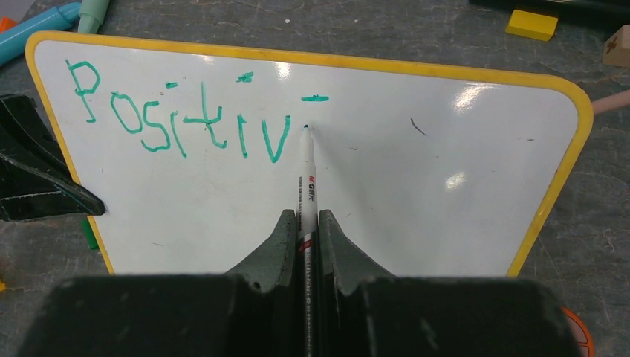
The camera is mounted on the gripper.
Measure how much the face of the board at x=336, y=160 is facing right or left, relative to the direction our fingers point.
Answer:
16° left
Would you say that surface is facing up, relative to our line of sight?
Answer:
no
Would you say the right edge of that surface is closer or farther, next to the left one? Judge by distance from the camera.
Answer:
closer
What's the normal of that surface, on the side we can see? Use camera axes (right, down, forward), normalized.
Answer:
(-0.25, 0.45, -0.86)
